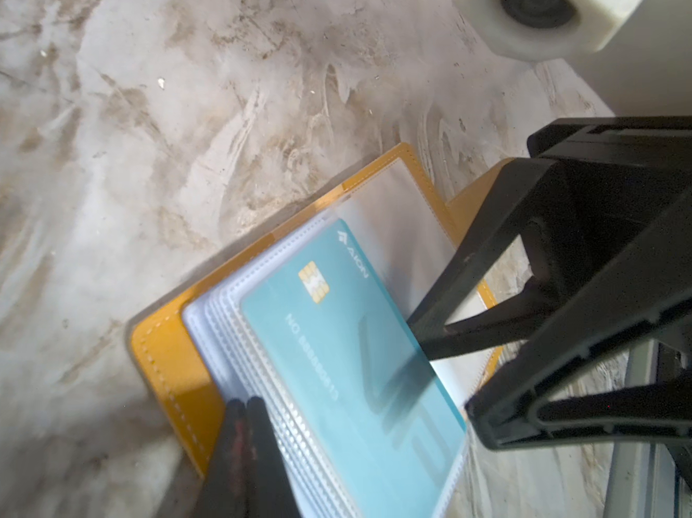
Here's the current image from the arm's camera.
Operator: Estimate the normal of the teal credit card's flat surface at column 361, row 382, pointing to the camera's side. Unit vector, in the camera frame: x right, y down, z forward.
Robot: [0.69, -0.25, -0.68]
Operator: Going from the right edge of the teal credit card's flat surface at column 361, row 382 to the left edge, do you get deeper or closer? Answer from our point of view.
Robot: Closer.
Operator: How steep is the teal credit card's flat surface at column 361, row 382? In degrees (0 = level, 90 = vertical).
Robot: 1 deg.
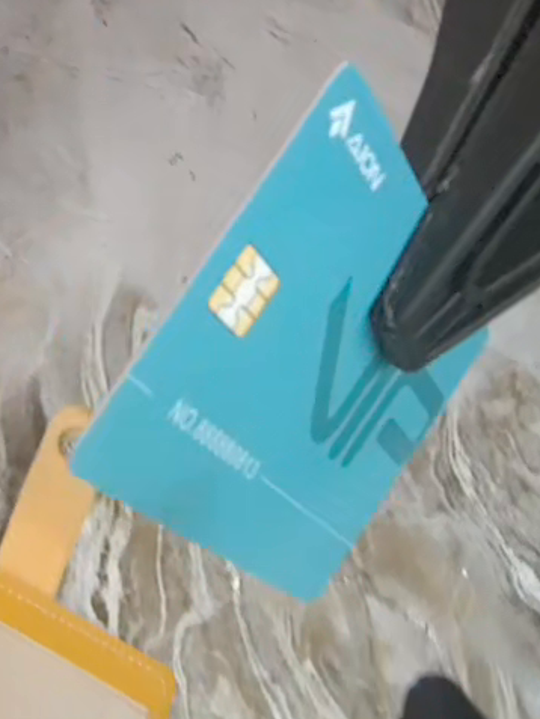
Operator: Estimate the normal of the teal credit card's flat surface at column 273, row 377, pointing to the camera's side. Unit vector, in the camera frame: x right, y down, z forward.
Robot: [0.73, 0.48, -0.49]
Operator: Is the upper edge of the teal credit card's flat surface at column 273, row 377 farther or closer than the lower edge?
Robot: Closer.
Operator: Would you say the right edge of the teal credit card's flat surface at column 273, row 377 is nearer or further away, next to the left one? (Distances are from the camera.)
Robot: Further away.
